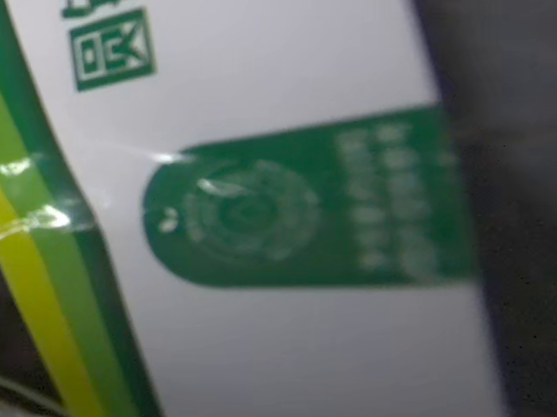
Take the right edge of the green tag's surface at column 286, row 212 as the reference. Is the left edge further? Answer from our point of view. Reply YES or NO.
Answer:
YES
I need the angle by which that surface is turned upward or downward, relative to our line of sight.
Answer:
Upward by 1°.
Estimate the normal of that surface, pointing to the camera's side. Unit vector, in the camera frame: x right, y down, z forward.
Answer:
x=-0.21, y=-0.02, z=-0.98
